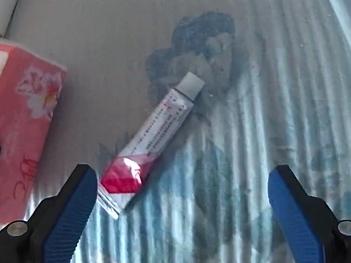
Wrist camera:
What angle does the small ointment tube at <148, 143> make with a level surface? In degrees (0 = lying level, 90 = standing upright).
1 degree.

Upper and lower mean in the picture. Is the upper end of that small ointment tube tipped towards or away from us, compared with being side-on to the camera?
Towards us.

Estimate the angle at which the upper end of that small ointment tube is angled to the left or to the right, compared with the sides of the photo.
To the right by 36 degrees.

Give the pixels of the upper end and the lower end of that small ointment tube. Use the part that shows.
<196, 76> and <100, 209>

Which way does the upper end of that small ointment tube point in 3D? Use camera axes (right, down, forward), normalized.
[0.58, -0.81, -0.07]

